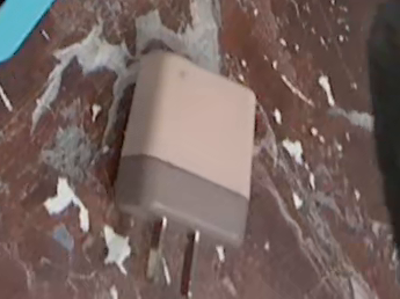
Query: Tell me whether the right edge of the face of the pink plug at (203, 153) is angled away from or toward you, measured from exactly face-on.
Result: Away from me
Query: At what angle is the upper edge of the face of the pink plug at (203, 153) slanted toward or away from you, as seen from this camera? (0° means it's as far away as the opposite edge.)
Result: 5 degrees away from me
